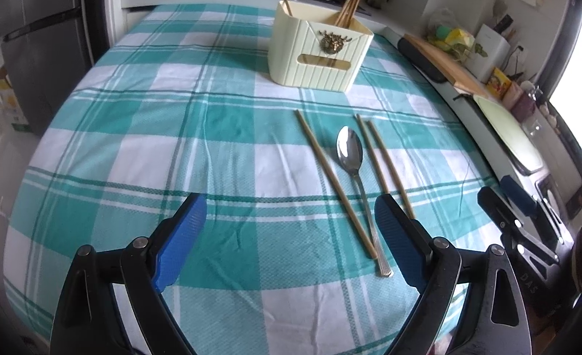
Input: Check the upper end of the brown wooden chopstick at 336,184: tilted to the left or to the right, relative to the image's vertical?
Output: Left.
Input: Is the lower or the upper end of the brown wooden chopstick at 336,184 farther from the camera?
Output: Upper.
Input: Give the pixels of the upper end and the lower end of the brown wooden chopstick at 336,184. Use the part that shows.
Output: 296,110 and 375,259
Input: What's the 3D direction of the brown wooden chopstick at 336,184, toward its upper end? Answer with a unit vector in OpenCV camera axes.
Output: x=-0.35, y=-0.82, z=0.45
